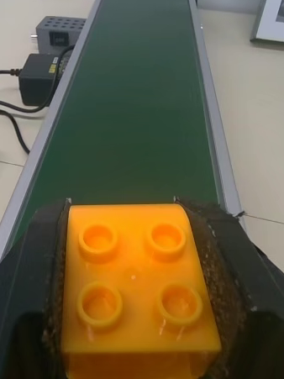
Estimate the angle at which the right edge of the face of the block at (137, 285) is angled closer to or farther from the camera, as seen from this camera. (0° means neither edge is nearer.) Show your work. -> Normal (right, down, forward): [0.09, -0.70, -0.71]
Result: 6° farther
